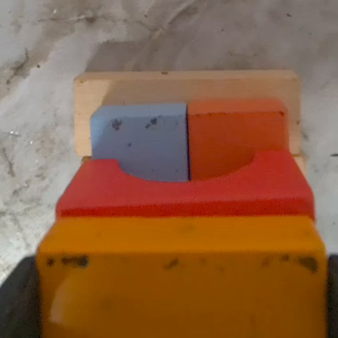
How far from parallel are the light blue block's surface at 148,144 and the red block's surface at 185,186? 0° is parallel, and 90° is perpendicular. 87°
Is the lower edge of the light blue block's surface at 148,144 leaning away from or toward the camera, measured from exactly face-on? Away
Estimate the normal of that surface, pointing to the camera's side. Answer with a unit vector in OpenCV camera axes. [-0.06, 0.31, -0.95]
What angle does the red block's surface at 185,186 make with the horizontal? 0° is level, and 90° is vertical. 89°
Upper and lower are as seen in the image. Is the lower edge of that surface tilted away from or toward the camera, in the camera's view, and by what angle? Toward by 67°
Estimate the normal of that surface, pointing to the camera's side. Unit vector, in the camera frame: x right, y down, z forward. [-0.07, -0.93, -0.35]
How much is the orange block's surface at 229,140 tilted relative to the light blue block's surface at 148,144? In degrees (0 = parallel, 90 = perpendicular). 3°
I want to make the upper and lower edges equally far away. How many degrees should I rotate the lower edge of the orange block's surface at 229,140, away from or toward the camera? Turn it toward the camera by 14°
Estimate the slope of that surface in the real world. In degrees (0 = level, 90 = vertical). 4°
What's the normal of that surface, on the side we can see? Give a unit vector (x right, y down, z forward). [-0.12, 0.30, -0.95]
